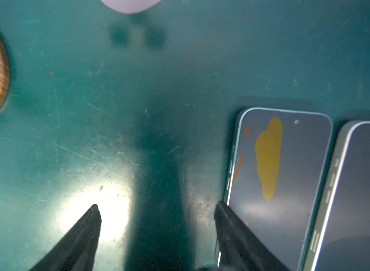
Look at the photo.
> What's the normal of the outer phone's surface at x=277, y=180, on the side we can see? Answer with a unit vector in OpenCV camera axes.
x=0.17, y=0.19, z=-0.97
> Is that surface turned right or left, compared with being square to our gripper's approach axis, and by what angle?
left by 2°
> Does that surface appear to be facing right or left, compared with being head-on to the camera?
right
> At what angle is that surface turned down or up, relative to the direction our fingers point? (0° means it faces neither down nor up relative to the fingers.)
up by 19°
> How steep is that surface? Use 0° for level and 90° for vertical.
0°
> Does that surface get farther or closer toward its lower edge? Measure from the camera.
farther
